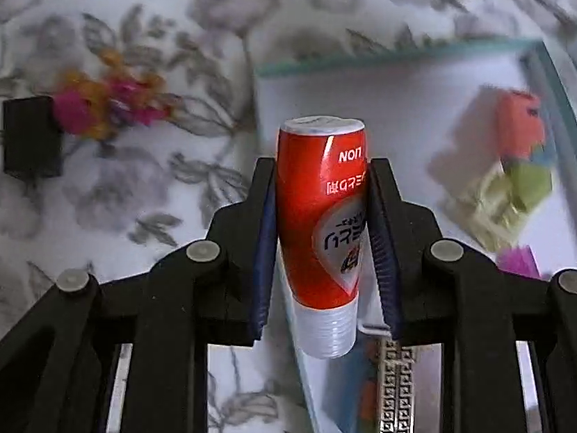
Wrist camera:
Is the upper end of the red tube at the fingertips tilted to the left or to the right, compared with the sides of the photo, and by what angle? 0°
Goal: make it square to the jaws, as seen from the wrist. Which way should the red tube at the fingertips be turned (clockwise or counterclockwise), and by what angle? turn it CW by 1°
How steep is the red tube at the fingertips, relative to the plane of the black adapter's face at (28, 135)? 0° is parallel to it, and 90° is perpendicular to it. 34°
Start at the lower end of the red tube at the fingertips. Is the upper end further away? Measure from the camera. no
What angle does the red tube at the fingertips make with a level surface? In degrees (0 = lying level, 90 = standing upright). 39°
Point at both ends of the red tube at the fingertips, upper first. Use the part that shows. (323, 115) and (322, 360)
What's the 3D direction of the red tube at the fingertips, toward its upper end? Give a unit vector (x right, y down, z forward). [-0.03, -0.86, -0.51]
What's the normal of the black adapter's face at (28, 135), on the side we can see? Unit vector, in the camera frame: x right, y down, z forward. [0.07, -0.06, -1.00]
